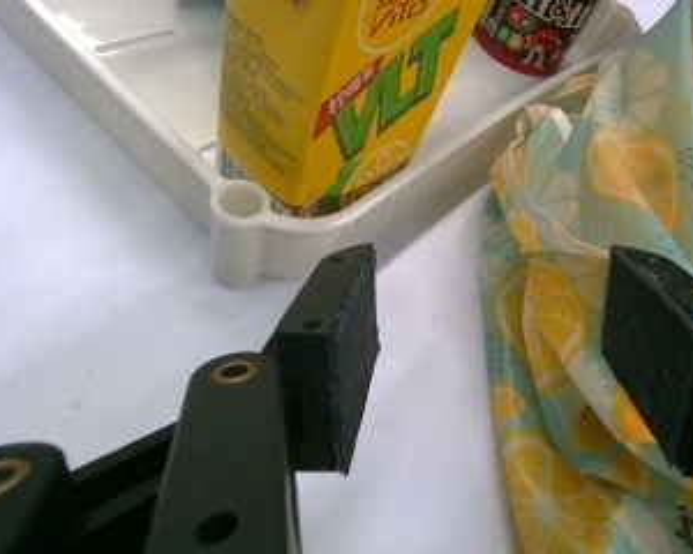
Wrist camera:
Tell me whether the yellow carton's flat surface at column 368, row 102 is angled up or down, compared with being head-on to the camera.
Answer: Down.
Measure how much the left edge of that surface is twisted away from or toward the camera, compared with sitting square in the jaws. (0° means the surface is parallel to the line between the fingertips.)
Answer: 46 degrees toward.
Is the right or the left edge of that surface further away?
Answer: Right.
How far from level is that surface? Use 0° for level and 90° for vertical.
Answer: 89 degrees.
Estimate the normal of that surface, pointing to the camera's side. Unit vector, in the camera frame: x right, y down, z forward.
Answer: x=0.67, y=0.68, z=-0.28
